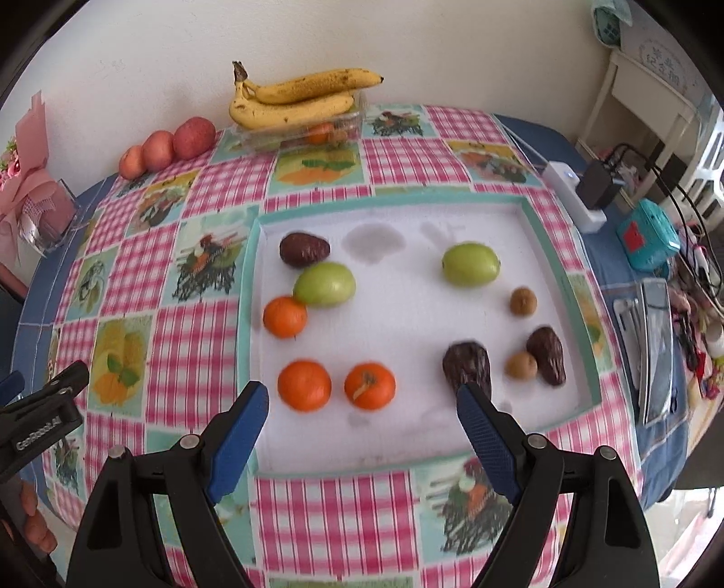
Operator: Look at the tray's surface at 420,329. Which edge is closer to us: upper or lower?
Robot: the lower edge
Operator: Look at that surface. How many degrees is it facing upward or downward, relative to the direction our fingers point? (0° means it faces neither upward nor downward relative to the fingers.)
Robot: 38 degrees upward
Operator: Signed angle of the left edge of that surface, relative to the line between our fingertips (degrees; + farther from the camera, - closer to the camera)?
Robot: 2
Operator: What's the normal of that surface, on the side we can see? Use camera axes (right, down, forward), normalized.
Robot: (-0.03, -0.45, -0.89)
